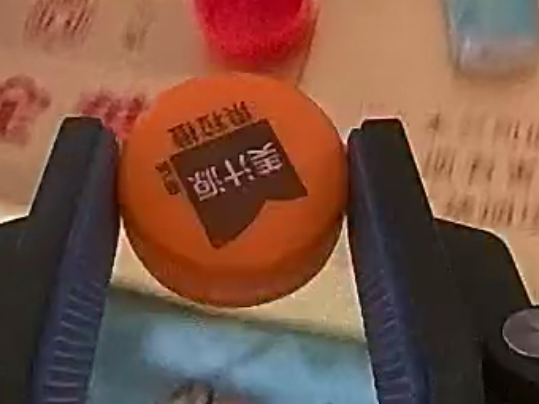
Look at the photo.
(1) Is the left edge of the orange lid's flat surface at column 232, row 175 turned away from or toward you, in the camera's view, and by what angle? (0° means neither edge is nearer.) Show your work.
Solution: Normal (right, down, forward): (0.04, -0.41, -0.91)
Result: 0°
